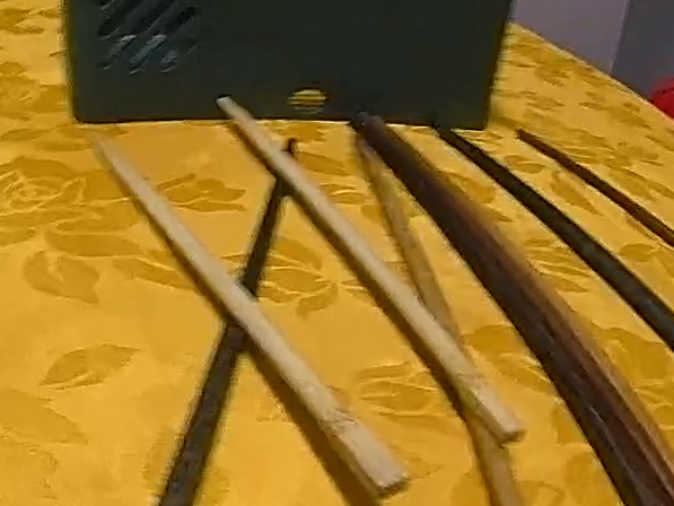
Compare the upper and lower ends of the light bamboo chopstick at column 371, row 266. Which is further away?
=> The upper end.
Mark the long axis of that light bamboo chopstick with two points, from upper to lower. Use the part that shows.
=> column 217, row 100 and column 509, row 445
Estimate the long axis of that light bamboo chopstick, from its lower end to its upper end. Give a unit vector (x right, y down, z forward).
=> x=-0.45, y=-0.54, z=0.71
